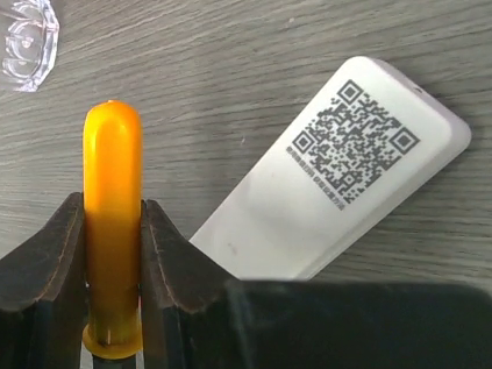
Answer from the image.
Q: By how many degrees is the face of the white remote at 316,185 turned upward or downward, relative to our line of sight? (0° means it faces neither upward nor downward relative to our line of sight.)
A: 1° downward
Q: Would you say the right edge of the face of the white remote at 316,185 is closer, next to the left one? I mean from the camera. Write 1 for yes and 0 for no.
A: 1
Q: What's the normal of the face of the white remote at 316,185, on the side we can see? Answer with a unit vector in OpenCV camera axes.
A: x=-0.55, y=0.02, z=-0.84
